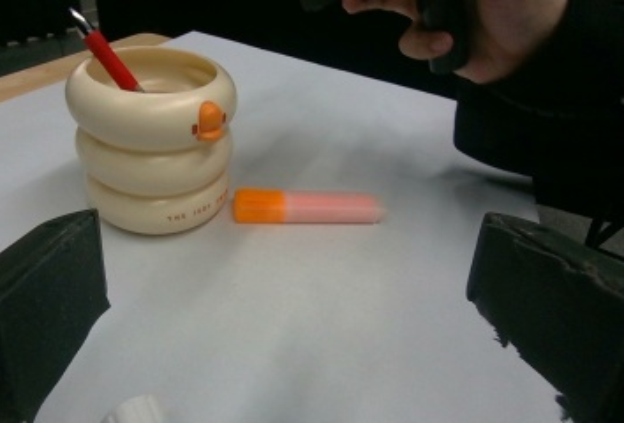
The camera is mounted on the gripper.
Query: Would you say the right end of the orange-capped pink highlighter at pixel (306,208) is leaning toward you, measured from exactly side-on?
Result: no
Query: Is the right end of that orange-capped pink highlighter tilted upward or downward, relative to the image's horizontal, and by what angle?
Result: 3 deg down
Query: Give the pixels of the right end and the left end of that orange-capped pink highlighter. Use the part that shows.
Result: (383,211) and (233,204)
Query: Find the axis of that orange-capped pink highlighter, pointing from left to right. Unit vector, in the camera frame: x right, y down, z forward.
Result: [0.95, 0.04, 0.32]
